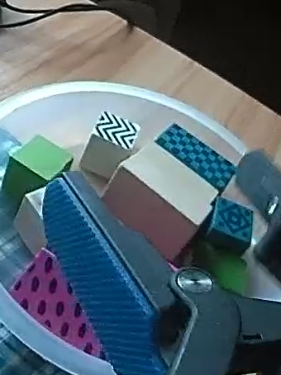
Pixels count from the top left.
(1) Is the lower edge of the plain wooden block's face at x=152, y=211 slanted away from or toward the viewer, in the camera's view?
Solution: away from the viewer
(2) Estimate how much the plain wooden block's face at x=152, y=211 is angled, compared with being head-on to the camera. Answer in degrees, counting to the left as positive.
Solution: 23
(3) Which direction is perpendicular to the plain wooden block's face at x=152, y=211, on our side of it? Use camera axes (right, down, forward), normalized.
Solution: (-0.38, 0.34, -0.86)
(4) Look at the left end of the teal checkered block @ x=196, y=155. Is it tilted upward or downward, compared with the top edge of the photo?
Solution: upward
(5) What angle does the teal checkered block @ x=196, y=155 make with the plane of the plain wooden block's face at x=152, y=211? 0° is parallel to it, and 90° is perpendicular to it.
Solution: 3°
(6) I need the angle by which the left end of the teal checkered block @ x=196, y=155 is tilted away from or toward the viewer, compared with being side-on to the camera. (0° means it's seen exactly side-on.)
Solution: away from the viewer by 7°
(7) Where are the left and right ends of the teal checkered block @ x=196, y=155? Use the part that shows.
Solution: x=162, y=131 and x=230, y=179
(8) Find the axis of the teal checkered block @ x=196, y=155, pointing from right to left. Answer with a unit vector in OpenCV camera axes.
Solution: (-0.79, -0.59, 0.17)
